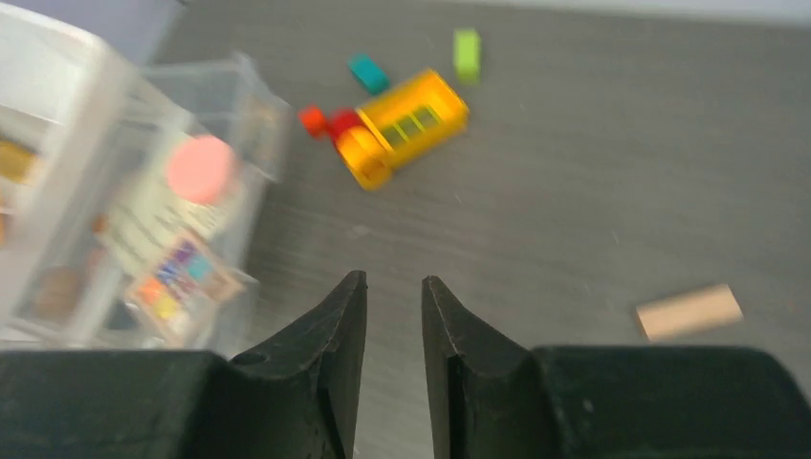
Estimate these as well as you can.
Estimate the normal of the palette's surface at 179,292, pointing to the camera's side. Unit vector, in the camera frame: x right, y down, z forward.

(-0.17, -0.26, -0.95)

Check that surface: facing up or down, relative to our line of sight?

Up

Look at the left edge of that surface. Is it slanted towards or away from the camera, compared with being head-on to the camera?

Away from the camera

